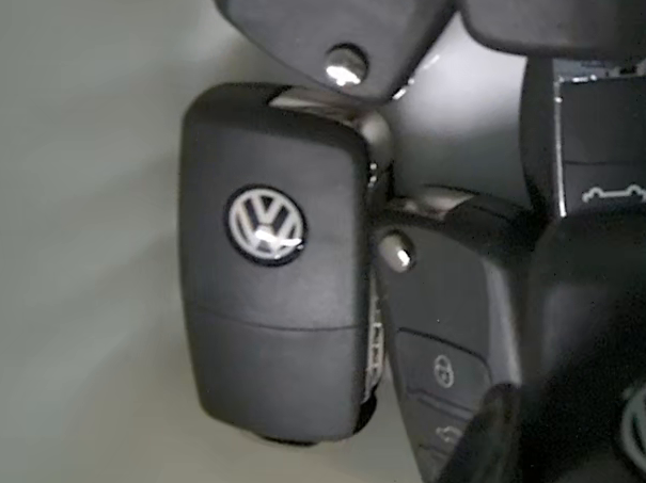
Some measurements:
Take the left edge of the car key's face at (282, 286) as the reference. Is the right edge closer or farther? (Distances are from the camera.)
closer
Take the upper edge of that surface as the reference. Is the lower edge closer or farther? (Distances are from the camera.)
farther
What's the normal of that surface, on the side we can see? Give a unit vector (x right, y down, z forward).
[-0.34, 0.40, -0.85]
